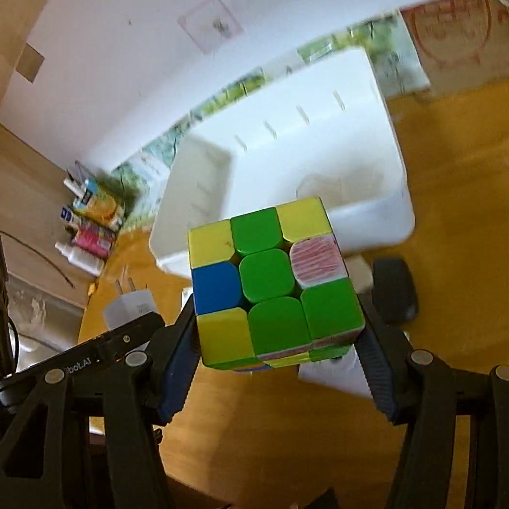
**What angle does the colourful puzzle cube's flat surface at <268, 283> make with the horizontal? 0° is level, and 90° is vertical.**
25 degrees

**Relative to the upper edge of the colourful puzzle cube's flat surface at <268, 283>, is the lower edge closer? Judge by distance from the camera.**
yep

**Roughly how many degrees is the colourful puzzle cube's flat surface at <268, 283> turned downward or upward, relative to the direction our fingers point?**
45 degrees up

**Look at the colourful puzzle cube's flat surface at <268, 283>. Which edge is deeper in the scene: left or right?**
left

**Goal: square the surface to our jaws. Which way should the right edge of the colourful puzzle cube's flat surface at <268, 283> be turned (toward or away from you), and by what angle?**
turn it 8 degrees away from me

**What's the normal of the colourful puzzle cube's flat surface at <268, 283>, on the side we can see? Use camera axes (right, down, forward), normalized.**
[-0.21, -0.40, -0.89]

